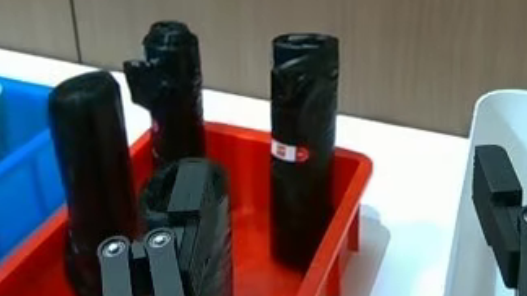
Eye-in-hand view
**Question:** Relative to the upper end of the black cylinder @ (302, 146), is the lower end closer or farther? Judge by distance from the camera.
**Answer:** farther

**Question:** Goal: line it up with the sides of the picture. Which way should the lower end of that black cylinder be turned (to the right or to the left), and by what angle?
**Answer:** turn it 2° right

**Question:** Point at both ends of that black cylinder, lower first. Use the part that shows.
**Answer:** (297, 267) and (307, 34)

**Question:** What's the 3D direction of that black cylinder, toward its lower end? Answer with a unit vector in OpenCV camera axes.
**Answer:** x=-0.02, y=0.89, z=0.45

